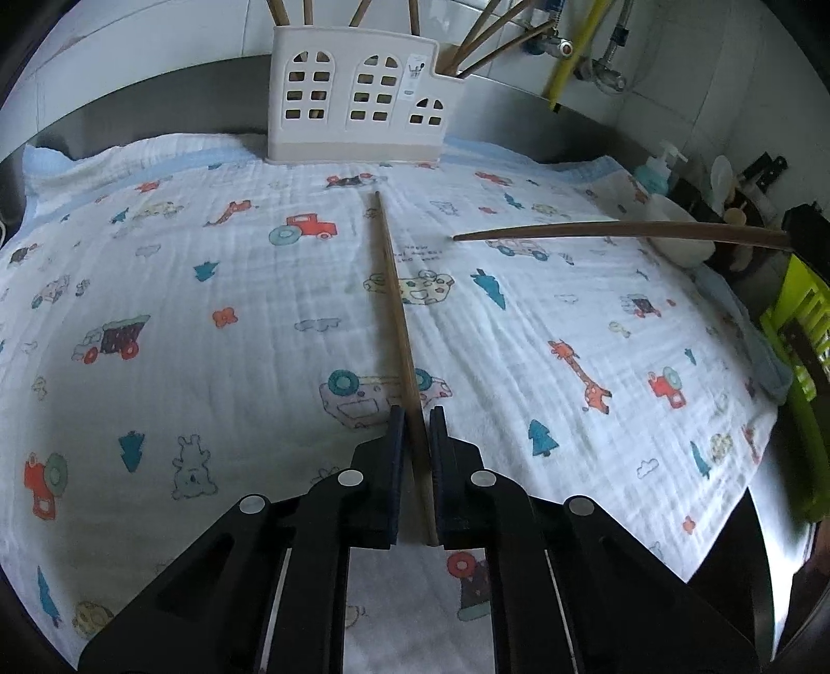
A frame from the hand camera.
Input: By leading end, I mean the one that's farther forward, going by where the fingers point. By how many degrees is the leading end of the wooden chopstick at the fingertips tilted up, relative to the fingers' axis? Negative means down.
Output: 37
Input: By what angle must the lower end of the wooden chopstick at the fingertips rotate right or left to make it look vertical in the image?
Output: turn it 9° left
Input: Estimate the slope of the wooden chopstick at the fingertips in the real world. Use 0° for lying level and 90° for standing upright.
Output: 0°
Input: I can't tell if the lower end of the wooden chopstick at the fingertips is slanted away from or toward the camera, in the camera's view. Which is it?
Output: toward the camera
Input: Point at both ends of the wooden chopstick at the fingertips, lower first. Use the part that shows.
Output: (436, 545) and (379, 191)
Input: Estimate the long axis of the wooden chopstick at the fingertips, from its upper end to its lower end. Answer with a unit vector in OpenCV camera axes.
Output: (0.15, 0.79, -0.59)
